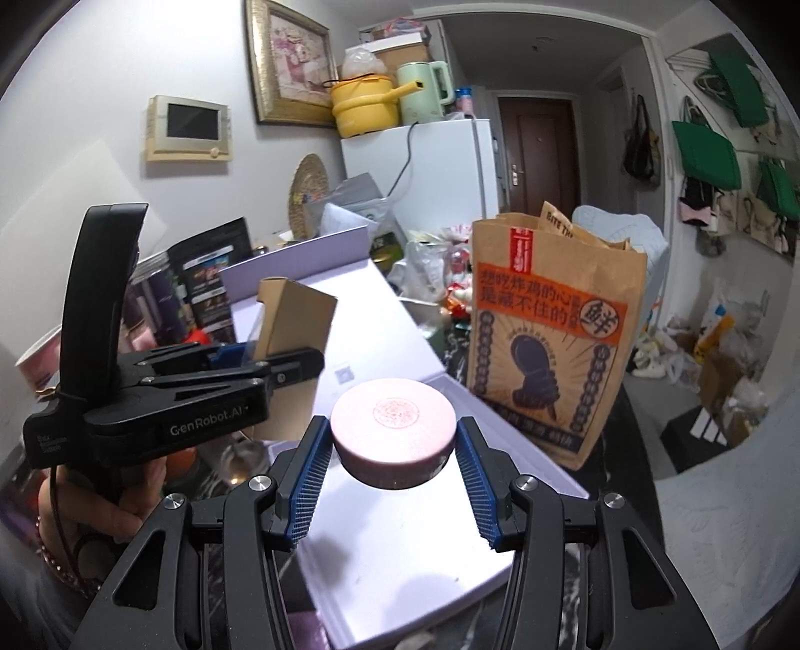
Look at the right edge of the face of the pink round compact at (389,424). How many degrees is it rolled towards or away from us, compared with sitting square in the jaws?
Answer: 0 degrees
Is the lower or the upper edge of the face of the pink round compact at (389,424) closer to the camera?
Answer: lower
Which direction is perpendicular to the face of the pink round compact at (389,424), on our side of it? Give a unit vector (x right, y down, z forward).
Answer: (0.01, -0.85, -0.53)
